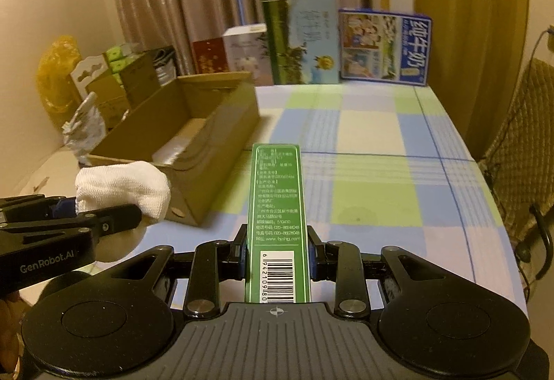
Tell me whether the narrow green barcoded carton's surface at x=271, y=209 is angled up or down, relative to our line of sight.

Up

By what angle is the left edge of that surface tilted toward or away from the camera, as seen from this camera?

2° away

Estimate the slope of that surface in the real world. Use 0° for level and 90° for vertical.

13°

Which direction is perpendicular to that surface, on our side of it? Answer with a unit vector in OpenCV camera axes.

(-0.02, -0.55, -0.83)

